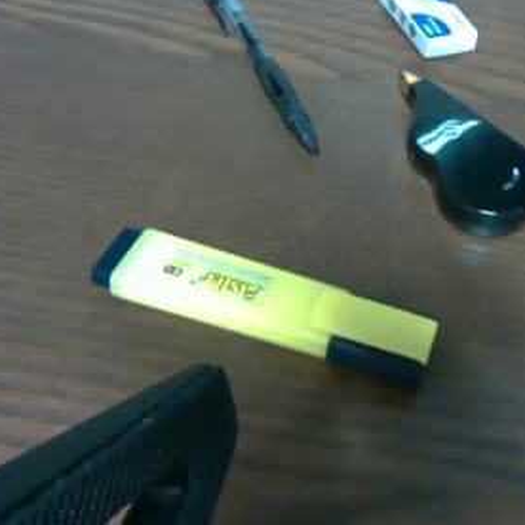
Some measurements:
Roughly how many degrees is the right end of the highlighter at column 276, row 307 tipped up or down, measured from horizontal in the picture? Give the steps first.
Ends: right column 429, row 355; left column 101, row 252
Result: down by 17 degrees
